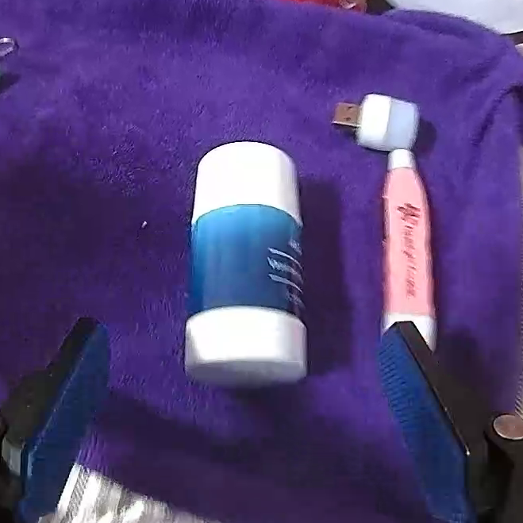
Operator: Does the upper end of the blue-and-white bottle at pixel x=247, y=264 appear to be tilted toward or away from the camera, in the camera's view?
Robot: Away
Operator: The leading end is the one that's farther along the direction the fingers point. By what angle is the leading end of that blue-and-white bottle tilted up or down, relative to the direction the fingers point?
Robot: Up by 42 deg
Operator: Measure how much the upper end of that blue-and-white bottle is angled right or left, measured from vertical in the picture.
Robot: Right by 3 deg
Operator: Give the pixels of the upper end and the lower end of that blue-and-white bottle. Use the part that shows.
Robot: x=254, y=141 and x=239, y=387
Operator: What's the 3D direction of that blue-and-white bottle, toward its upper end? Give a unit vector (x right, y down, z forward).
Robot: (0.04, -0.90, 0.44)
